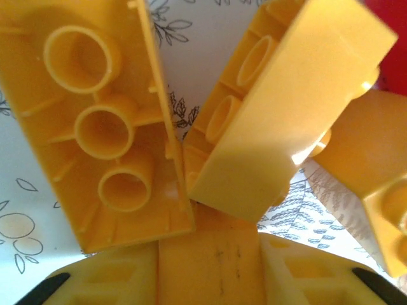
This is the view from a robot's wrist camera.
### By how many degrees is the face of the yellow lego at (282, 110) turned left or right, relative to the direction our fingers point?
7° right.

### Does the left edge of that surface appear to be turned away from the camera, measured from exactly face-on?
No.

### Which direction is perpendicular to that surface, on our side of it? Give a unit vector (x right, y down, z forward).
(0.10, 0.40, -0.91)

